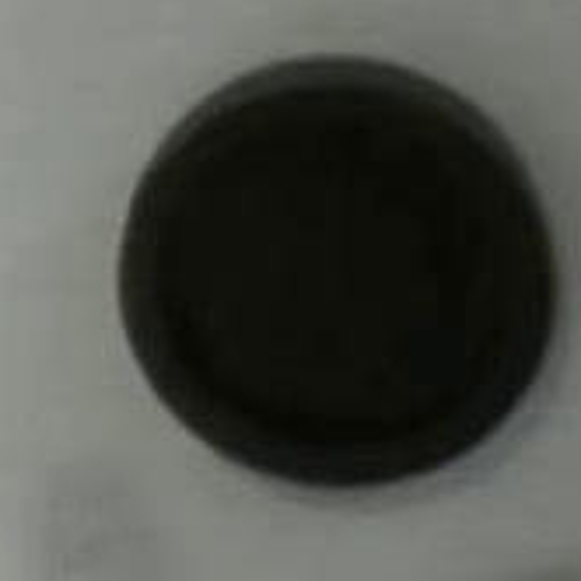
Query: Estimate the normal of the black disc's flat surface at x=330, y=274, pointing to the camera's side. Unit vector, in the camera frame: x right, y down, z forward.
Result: x=-0.11, y=0.35, z=-0.93
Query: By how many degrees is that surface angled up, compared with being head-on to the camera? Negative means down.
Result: -20
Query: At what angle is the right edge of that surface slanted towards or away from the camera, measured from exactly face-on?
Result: 6° towards
